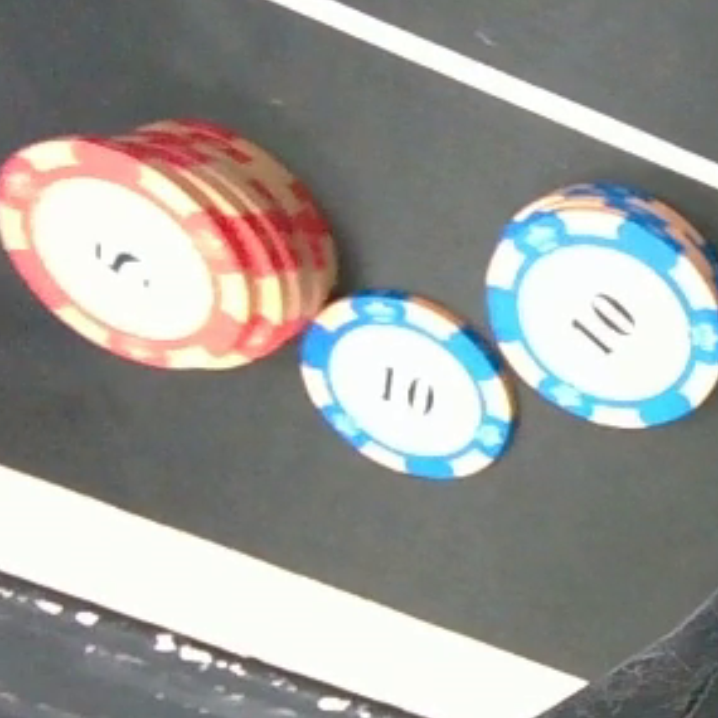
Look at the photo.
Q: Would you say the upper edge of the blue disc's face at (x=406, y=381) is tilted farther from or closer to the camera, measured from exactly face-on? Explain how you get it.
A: Normal (right, down, forward): [-0.50, 0.50, -0.71]
Result: closer
